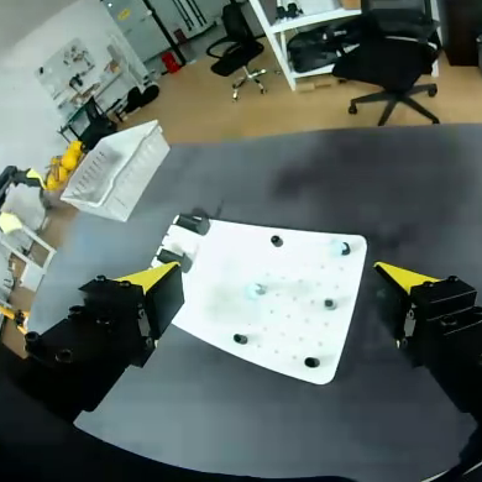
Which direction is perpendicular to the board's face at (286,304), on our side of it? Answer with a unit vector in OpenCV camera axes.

(-0.49, -0.46, -0.74)

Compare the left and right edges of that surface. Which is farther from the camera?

Left.

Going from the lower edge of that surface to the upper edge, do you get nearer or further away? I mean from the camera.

Further away.

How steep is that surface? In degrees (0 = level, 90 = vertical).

0°.

